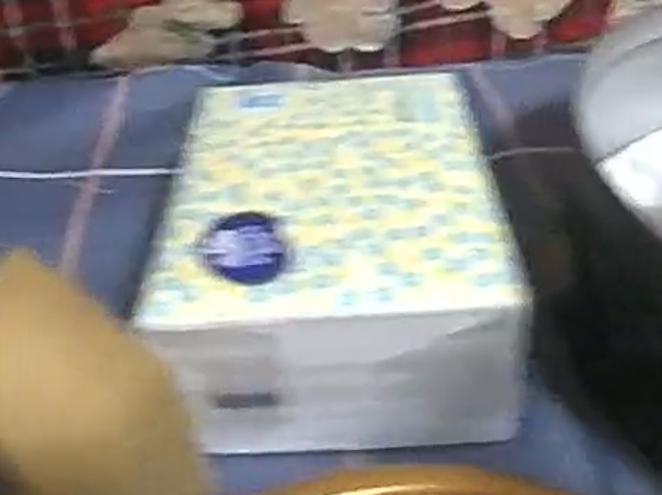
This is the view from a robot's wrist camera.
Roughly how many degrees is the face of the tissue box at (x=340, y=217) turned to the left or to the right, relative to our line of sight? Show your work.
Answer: Normal (right, down, forward): x=-0.06, y=-0.79, z=-0.61
Result: 5 degrees to the left
